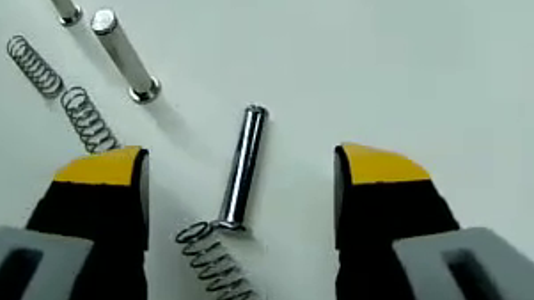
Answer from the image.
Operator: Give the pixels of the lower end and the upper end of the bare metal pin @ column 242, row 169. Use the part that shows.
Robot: column 227, row 232 and column 257, row 105
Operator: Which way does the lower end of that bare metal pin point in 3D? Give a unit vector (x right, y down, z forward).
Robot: (-0.17, 0.93, -0.33)
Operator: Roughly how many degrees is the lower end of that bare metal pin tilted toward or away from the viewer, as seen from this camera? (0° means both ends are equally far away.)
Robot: toward by 16 degrees
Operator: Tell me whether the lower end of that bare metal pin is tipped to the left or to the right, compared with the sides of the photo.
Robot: left
